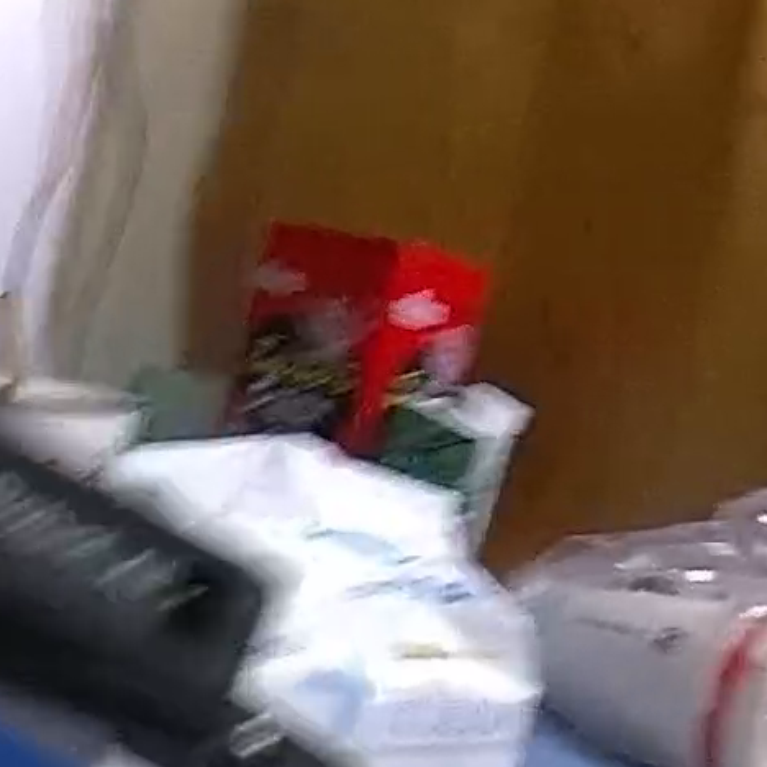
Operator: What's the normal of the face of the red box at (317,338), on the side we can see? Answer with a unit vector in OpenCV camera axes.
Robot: (-0.50, -0.10, -0.86)
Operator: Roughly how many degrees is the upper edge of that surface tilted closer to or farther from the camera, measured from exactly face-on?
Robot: 9 degrees farther
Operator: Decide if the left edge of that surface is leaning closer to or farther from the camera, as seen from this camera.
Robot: farther
